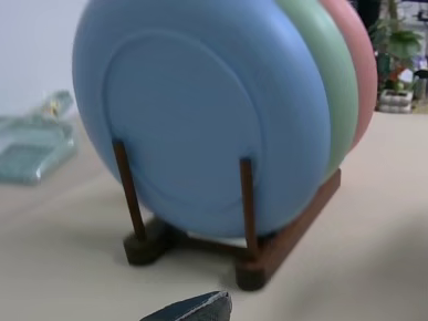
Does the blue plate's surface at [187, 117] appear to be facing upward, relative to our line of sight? nope
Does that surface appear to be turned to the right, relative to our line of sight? nope
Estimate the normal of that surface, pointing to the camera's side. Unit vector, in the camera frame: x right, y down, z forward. x=-0.48, y=0.41, z=-0.77
